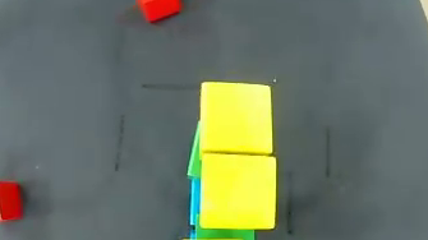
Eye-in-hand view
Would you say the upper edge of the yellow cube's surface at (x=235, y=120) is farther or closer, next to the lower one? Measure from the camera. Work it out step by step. Normal (right, down, forward): x=0.05, y=-0.29, z=-0.96
Result: farther
